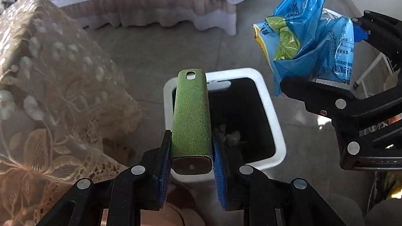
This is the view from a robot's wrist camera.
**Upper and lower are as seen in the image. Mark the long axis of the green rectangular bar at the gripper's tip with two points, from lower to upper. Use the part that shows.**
(192,175) and (190,68)

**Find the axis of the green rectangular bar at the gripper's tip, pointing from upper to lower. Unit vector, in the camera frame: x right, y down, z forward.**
[0.05, 0.76, -0.65]

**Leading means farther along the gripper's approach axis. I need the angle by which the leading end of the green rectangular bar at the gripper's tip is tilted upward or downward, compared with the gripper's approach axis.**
Up by 28 degrees.

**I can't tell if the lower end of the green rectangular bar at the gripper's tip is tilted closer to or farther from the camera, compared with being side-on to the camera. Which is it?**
Closer.

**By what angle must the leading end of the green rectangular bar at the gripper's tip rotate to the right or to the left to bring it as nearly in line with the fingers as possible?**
0 degrees.

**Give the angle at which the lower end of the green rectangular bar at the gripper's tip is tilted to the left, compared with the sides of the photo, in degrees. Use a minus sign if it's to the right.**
-1

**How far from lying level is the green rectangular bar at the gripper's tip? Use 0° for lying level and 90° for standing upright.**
17 degrees.

